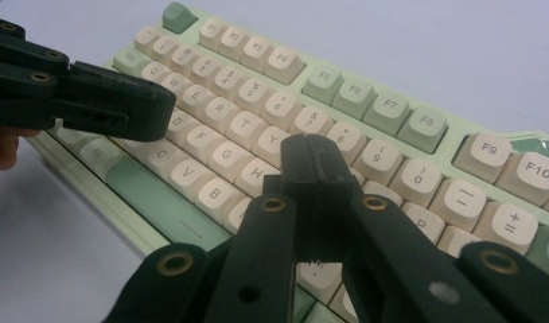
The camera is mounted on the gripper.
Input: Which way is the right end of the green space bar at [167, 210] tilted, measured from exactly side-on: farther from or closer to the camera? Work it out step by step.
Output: Ends: right [220, 248]; left [110, 169]
Axis, left to right (right, down, forward): x=0.81, y=0.42, z=-0.41
Result: closer
